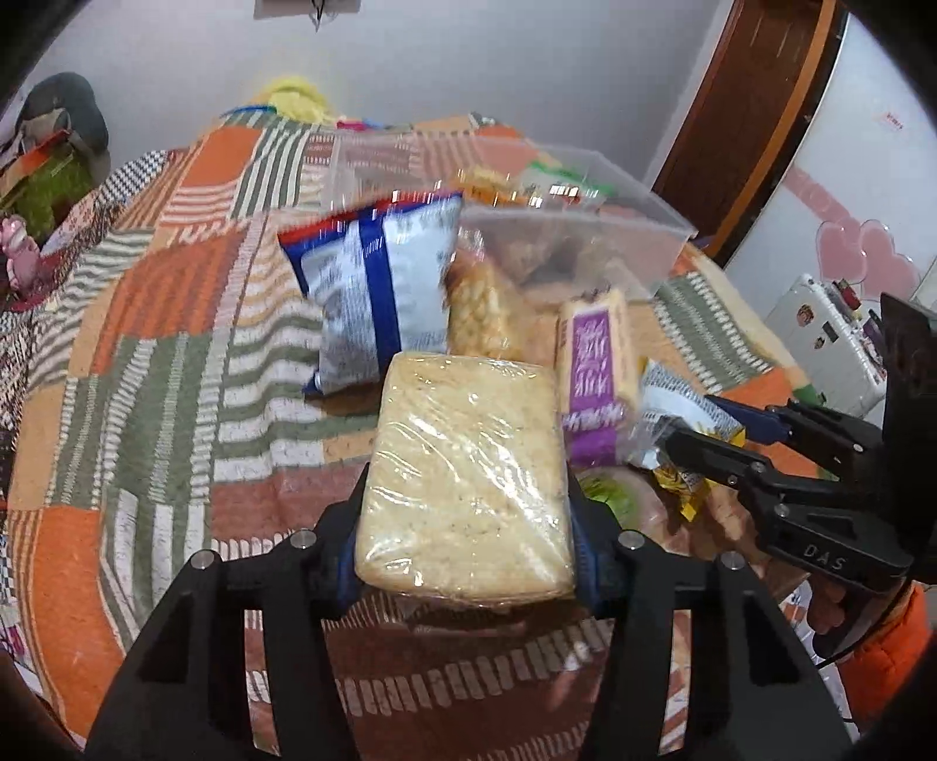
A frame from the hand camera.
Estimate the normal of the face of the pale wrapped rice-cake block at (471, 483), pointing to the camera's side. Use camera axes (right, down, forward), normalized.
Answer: [0.11, -0.62, -0.78]
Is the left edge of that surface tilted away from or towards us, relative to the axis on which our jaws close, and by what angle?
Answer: 6° towards us.
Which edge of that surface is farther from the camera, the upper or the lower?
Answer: The upper edge.
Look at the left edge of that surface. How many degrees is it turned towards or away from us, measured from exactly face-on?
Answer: 7° towards us.
